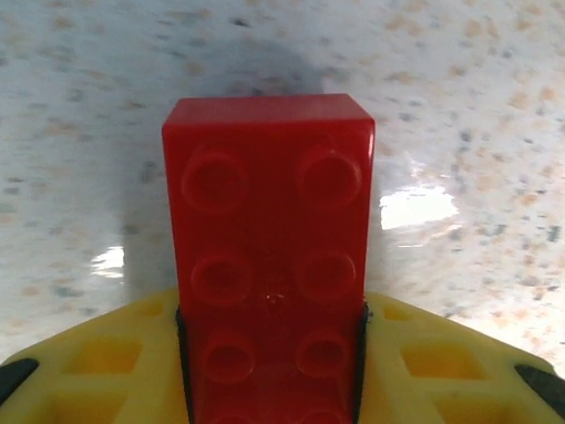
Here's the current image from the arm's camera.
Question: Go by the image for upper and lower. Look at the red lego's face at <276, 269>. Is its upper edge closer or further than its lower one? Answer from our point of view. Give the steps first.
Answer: Normal (right, down, forward): [0.05, 0.39, -0.92]
Result: Closer

